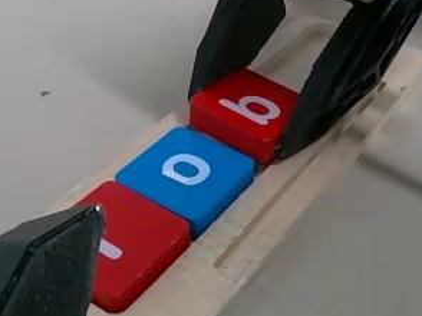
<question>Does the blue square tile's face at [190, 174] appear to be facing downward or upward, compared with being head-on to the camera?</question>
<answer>Upward</answer>
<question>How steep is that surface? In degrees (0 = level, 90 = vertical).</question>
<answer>1°</answer>
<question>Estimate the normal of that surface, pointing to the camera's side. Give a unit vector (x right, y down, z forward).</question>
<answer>[0.01, -0.76, -0.65]</answer>
